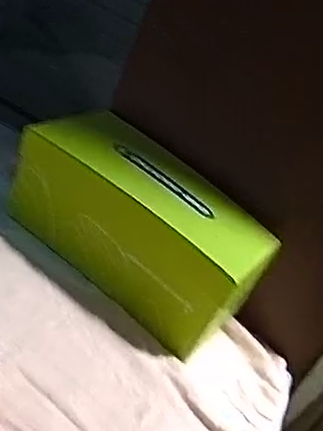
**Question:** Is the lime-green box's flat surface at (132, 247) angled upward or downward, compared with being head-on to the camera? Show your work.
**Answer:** Normal (right, down, forward): x=-0.43, y=0.20, z=-0.88
Result: down

